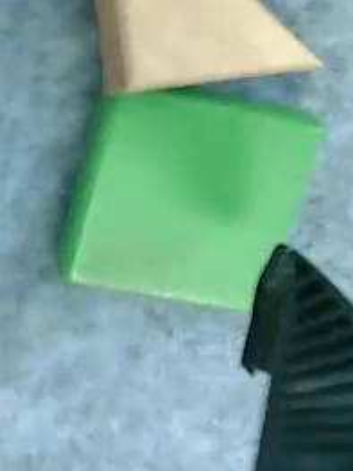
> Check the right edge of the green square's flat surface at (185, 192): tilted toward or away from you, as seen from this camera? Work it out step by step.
Normal (right, down, forward): (0.22, 0.45, -0.86)
Result: away from me
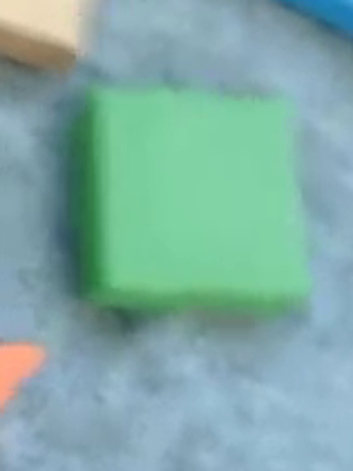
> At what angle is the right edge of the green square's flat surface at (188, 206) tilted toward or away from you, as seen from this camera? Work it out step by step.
Normal (right, down, forward): (0.44, -0.36, -0.82)
Result: away from me by 29°
